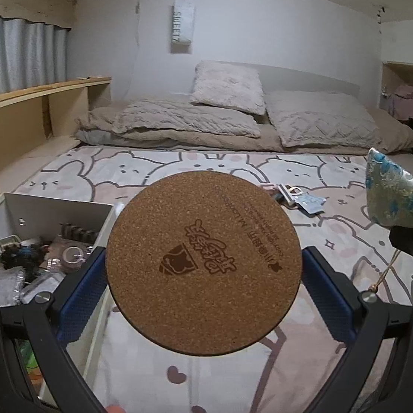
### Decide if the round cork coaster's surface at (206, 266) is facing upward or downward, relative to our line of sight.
Up.

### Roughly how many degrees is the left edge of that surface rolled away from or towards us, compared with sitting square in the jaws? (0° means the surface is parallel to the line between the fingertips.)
Towards by 1 degree.

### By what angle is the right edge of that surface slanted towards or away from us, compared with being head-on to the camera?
Away by 2 degrees.

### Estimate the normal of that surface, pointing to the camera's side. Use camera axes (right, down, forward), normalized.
(0.04, -0.54, -0.84)

